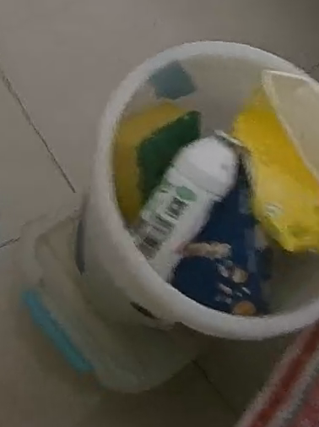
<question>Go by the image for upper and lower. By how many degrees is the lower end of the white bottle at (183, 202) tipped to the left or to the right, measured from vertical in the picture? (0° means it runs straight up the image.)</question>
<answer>33 deg to the left</answer>
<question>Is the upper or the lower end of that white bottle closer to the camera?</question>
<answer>the upper end</answer>
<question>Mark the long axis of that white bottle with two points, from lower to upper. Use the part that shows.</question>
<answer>(142, 264) and (223, 139)</answer>
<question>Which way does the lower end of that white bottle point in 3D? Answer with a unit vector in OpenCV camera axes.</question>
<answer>(-0.53, 0.83, 0.21)</answer>
